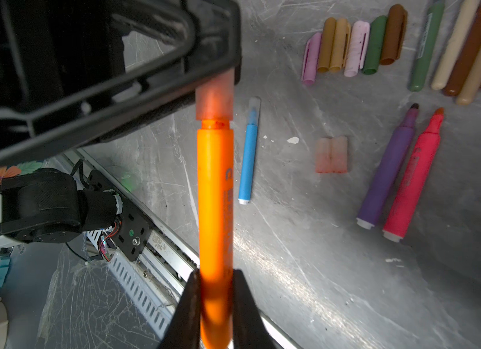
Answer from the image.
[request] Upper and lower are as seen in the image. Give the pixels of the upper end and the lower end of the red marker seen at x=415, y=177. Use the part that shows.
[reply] x=441, y=107 and x=391, y=240
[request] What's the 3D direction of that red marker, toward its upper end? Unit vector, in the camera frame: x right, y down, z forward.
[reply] [0.36, -0.93, 0.00]
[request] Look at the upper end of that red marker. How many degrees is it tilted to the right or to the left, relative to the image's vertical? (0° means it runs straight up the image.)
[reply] 21° to the right
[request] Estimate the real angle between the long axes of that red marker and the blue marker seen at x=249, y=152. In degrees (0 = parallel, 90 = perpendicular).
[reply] 16°
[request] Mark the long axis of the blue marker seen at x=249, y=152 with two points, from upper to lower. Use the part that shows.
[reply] x=255, y=97 and x=243, y=204
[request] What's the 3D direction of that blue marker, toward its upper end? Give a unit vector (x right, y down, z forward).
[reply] [0.12, -0.99, 0.11]
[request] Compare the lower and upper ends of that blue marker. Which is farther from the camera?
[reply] The upper end
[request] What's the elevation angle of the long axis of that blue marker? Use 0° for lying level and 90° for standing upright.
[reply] 1°
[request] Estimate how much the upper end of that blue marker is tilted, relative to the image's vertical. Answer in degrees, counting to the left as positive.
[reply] -6
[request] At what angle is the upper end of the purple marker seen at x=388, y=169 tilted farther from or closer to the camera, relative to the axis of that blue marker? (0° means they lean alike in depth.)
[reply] 3° farther from the camera
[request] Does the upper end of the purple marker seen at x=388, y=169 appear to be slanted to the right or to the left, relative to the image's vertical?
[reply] To the right
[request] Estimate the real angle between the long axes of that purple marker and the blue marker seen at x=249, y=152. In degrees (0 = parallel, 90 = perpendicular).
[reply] 18°
